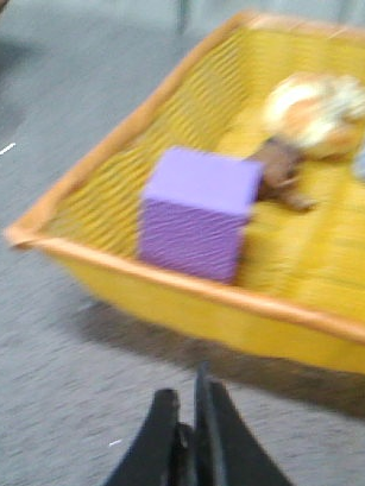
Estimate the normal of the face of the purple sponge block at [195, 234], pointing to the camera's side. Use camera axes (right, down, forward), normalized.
(-0.21, 0.54, -0.81)
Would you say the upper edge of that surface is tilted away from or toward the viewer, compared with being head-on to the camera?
Toward the viewer
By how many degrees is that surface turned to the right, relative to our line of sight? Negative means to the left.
-13
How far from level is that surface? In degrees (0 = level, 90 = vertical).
86°
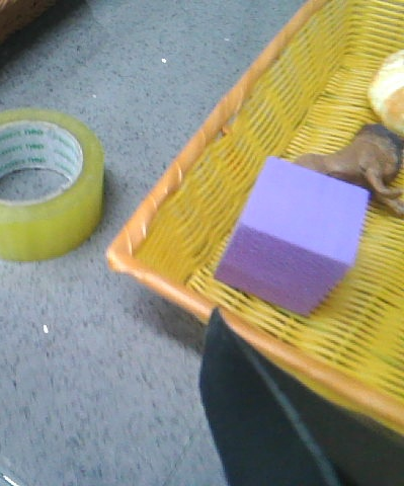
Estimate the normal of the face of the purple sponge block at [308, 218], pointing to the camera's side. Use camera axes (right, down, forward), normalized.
(0.21, -0.57, -0.79)
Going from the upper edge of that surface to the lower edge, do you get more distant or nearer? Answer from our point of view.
Nearer
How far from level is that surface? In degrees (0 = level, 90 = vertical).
2°
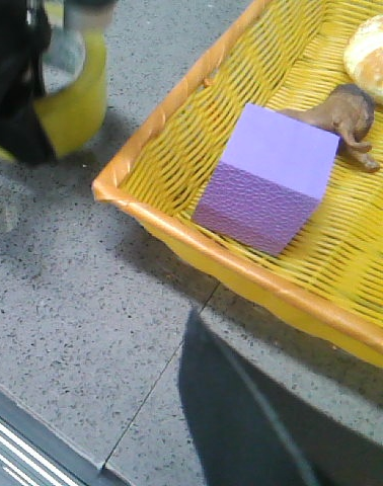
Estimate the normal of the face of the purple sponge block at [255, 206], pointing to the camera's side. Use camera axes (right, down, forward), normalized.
(-0.31, 0.70, -0.64)
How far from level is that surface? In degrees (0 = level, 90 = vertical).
85°
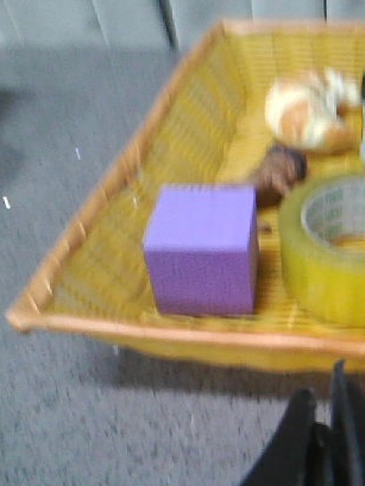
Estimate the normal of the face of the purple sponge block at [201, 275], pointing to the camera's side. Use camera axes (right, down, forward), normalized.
(-0.16, 0.62, -0.77)
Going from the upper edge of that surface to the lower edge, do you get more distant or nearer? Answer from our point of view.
More distant
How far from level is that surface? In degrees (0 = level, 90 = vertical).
89°
